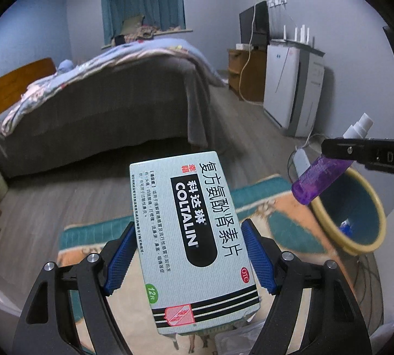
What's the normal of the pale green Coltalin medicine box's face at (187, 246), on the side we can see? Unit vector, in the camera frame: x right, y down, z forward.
[0.10, -0.50, -0.86]
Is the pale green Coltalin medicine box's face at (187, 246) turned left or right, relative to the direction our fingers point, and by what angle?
4° right.
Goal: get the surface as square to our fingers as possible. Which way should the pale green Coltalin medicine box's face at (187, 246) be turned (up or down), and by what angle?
Turn it 44° down.
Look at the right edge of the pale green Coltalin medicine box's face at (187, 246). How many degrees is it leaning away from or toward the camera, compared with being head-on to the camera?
3° away.
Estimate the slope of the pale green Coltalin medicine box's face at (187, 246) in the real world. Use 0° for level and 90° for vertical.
17°.
